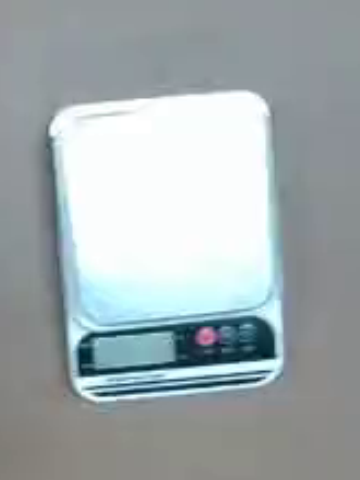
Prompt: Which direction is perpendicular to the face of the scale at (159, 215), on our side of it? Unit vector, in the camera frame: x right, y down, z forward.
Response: (0.21, 0.09, -0.97)

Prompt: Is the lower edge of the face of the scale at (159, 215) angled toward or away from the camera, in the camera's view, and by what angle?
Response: Away by 3 deg.

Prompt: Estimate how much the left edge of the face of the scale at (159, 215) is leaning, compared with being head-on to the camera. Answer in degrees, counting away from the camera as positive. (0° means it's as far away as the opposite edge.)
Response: -11

